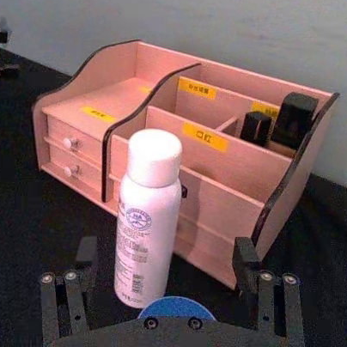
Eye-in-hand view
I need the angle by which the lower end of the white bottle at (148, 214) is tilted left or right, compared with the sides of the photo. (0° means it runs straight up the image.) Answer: Left by 5 deg
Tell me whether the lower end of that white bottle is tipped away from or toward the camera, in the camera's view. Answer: Away from the camera
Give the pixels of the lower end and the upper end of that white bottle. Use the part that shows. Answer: (140, 308) and (156, 129)
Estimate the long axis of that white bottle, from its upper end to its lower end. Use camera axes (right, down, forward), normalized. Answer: [-0.10, 0.84, 0.53]
